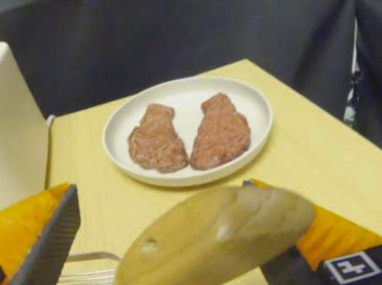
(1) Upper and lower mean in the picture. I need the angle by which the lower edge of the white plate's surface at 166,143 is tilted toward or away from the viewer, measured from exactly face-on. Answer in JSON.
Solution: {"direction": "toward", "degrees": 48}
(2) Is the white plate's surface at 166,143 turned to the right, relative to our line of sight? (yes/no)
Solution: no
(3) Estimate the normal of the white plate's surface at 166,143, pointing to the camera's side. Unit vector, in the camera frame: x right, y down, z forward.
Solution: (-0.24, -0.71, -0.66)
